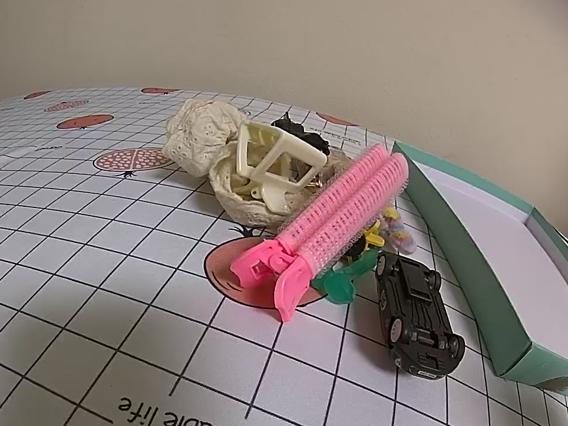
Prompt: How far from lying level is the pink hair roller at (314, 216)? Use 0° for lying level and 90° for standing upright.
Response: 31°

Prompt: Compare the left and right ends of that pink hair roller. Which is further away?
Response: Right

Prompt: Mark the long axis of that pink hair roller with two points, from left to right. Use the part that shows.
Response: (242, 286) and (385, 147)

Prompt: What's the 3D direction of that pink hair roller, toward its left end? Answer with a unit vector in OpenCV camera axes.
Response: [-0.67, 0.64, -0.38]

